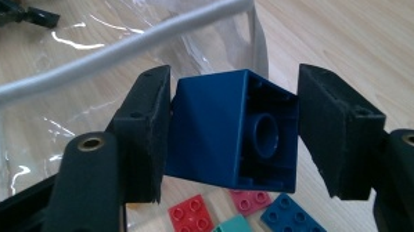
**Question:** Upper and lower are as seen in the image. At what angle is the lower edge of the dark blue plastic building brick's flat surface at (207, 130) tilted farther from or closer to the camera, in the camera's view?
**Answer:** closer to the camera by 12 deg

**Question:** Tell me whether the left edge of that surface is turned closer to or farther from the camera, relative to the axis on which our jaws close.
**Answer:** farther from the camera

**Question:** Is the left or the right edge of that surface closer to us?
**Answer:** the right edge

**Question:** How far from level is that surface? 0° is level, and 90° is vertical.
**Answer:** 33 deg

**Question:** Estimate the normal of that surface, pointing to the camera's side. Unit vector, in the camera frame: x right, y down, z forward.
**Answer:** [-0.61, -0.20, -0.77]

